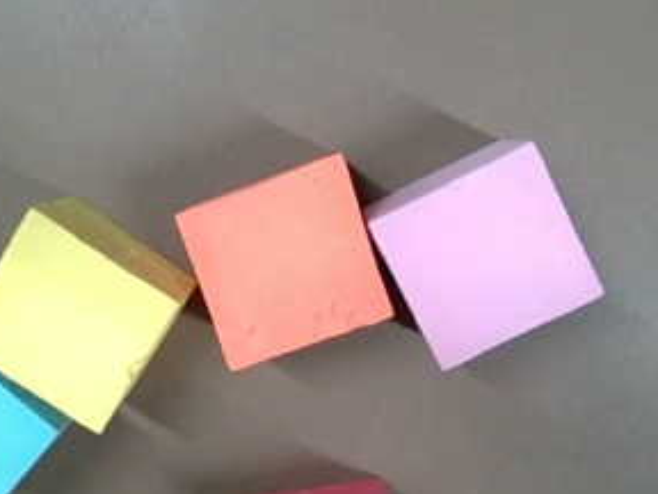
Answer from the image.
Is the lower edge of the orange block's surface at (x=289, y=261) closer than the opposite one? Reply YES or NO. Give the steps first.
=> Normal (right, down, forward): [0.02, 0.13, -0.99]
Result: NO
